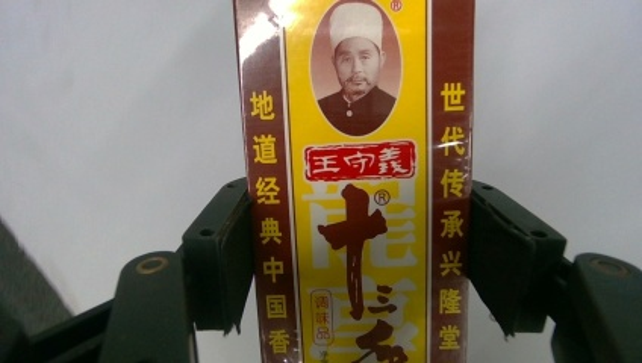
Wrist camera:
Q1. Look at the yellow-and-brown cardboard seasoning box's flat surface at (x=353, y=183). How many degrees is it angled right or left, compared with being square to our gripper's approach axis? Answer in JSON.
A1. {"direction": "left", "degrees": 1}

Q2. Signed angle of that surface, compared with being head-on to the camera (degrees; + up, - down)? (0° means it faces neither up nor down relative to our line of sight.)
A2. -7

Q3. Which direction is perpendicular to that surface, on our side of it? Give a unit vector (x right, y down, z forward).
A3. x=-0.02, y=0.12, z=-0.99

